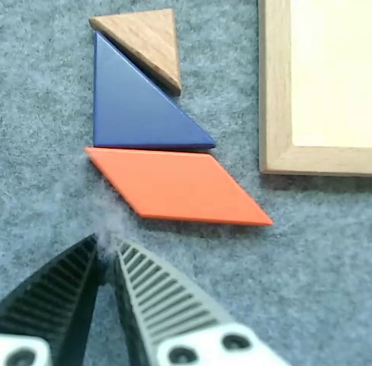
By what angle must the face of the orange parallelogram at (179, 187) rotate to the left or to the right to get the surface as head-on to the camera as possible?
turn it 6 degrees left

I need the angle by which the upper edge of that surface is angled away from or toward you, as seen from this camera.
7 degrees away

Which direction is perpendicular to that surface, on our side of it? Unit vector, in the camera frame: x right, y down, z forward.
(0.12, -0.14, -0.98)

